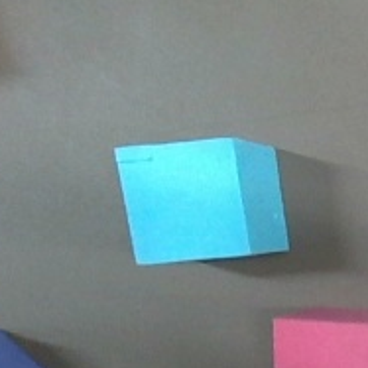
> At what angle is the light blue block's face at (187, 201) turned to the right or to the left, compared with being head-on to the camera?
26° to the left
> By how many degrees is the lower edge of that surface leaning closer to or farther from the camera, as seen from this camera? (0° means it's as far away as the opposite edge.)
1° closer to the camera
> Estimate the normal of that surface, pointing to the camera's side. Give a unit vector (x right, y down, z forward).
[-0.44, -0.03, -0.90]
